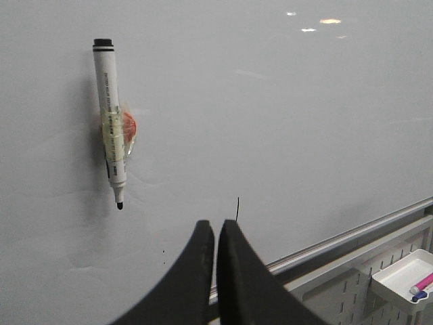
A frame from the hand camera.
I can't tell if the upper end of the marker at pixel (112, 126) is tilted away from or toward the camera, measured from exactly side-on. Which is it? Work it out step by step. Ends: upper (102, 38); lower (120, 209)
Axis, lower to upper (right, down, forward): [-0.02, -0.96, -0.28]
Result: toward
